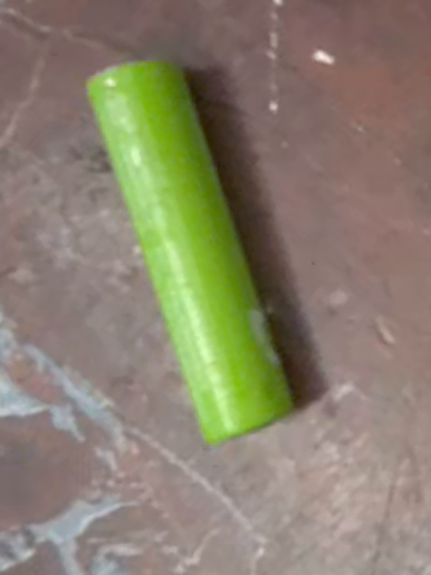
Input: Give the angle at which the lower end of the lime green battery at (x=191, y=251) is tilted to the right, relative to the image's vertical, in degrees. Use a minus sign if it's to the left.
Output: 18
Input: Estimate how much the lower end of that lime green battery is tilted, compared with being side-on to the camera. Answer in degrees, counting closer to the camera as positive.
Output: 9
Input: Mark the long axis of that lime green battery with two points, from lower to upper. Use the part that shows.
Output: (x=248, y=432) and (x=130, y=62)
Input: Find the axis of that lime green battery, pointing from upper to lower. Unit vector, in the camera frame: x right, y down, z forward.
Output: [0.29, 0.95, -0.11]
